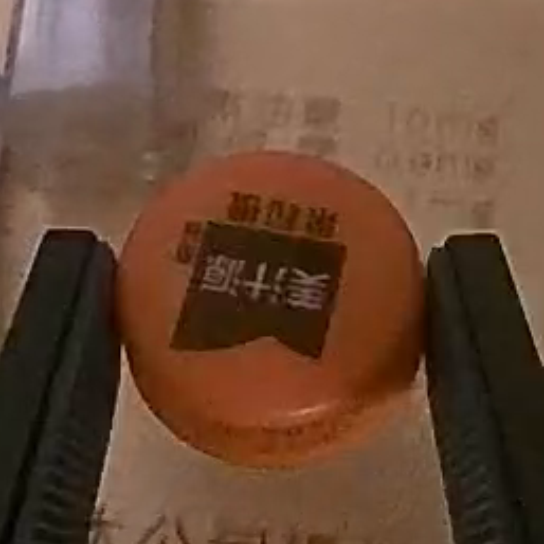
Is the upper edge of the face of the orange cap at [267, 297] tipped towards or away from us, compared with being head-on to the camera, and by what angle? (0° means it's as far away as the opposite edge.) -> away by 23°
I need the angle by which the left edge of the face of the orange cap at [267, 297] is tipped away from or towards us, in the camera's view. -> away by 2°
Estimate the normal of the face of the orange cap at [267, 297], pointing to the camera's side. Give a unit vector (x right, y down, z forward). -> x=-0.03, y=-0.40, z=-0.92
